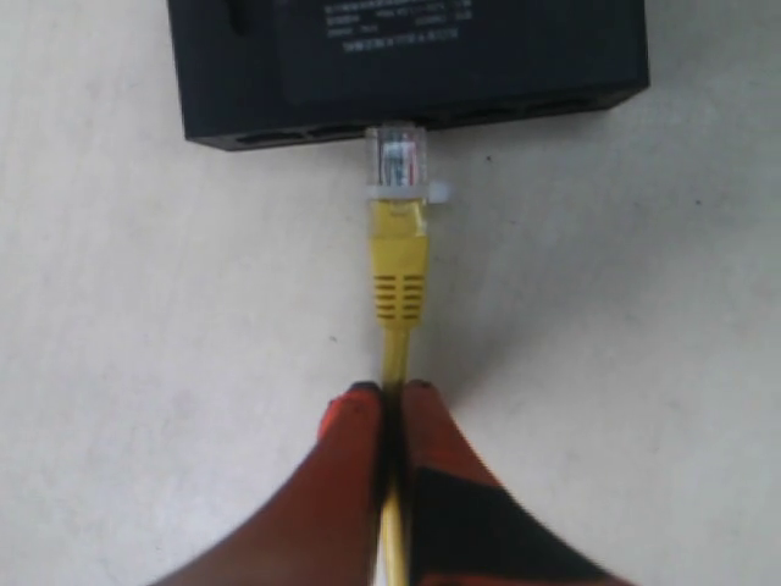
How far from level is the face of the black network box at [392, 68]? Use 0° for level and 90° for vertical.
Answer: 2°
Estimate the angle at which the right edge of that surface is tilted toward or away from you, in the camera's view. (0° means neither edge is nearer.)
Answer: Toward me by 6°
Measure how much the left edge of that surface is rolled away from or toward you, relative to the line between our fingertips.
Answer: Away from me by 6°
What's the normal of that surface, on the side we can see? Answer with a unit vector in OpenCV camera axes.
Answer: (-0.10, 0.18, -0.98)
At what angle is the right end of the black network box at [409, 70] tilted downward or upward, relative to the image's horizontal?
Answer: Upward by 3°
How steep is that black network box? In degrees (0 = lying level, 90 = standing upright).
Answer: 0°
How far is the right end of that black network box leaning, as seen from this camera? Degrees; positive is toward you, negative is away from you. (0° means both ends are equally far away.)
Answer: 3
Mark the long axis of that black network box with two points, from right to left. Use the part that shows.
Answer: [650, 55] and [177, 83]
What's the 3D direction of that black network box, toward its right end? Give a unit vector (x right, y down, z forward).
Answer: (1.00, -0.02, -0.10)
